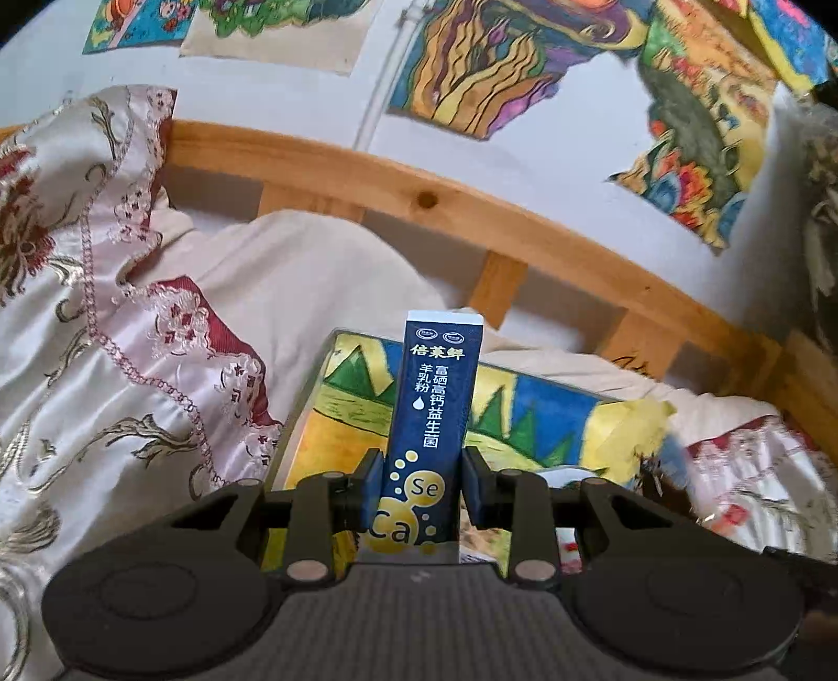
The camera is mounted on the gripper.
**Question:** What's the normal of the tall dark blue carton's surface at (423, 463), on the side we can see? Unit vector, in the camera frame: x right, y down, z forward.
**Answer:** (-0.01, -0.34, -0.94)

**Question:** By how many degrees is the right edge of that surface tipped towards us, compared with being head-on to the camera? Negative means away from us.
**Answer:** 0

